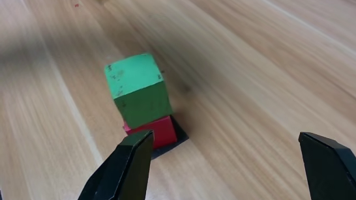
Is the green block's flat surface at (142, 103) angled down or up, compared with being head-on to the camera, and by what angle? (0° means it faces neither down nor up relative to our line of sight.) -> down by 40°
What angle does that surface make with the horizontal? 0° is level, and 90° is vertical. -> 86°
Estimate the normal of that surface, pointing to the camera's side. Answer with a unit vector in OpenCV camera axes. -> (0.30, 0.63, -0.72)
